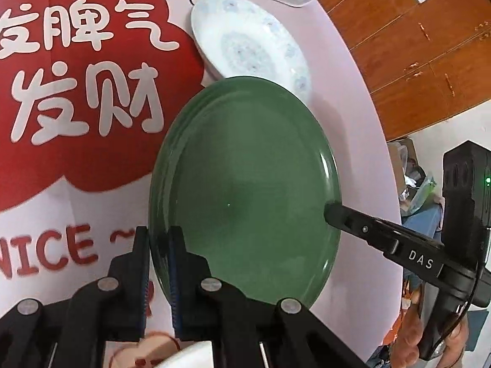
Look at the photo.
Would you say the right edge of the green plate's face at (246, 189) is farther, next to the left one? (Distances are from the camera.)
Yes

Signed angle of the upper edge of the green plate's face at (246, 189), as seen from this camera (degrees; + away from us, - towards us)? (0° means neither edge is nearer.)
-1

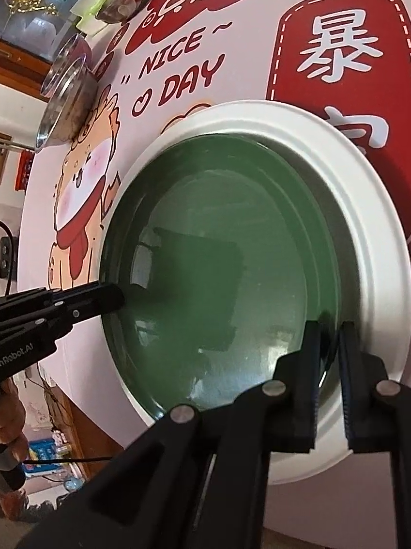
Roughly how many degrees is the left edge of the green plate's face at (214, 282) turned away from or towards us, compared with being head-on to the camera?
Away from us by 40 deg

